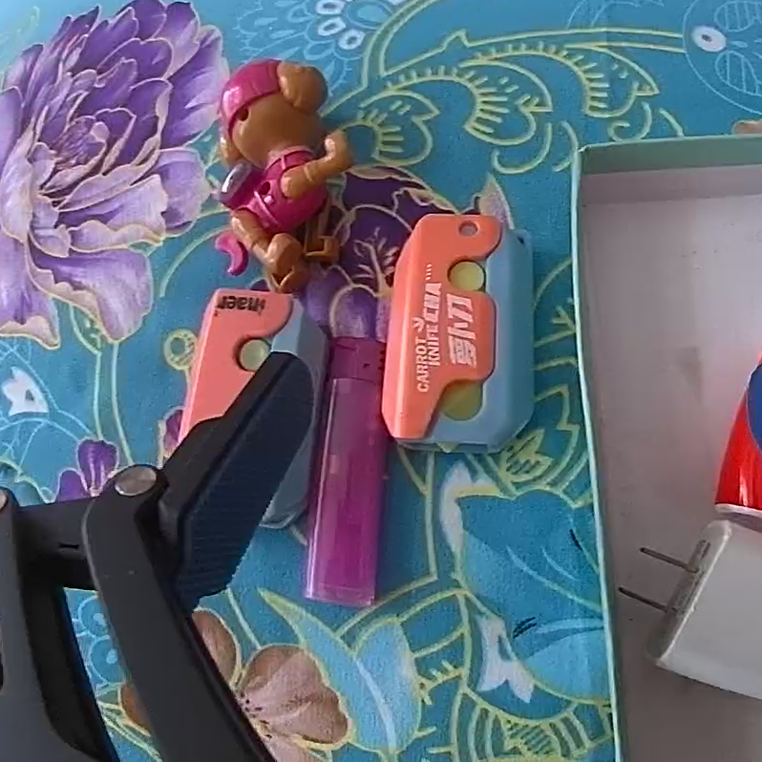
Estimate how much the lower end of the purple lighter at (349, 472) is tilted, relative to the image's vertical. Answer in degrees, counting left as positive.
4
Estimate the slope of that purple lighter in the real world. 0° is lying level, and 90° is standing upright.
2°
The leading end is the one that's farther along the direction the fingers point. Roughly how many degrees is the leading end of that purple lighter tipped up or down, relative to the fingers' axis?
41° up
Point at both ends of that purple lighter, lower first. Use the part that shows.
(342, 605) and (361, 338)
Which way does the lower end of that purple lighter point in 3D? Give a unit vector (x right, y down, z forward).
(-0.10, 0.96, -0.25)
